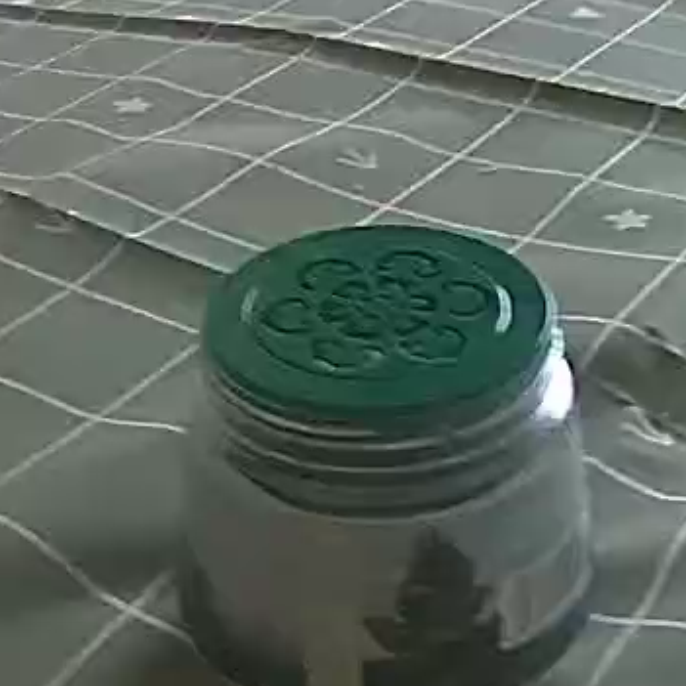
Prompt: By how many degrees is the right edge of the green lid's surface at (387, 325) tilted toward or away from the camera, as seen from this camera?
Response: 5 degrees toward.

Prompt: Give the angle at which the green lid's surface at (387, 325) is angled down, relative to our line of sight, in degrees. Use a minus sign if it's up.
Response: -58

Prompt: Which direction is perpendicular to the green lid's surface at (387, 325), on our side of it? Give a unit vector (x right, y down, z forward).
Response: (-0.07, -0.84, -0.54)

